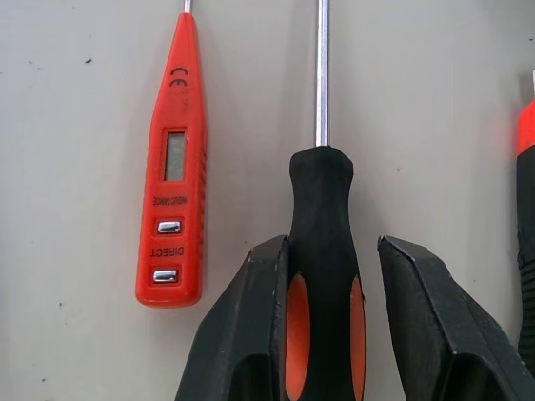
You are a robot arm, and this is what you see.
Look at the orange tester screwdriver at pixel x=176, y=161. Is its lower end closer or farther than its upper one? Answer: Closer
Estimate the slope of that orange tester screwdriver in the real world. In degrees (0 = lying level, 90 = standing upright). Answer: 4 degrees
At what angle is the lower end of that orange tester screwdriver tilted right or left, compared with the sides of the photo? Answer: 4 degrees left
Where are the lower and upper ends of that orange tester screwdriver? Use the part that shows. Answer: x=166, y=307 and x=188, y=0
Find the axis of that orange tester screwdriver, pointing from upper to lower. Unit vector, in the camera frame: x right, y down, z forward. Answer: (0.01, 0.92, -0.39)
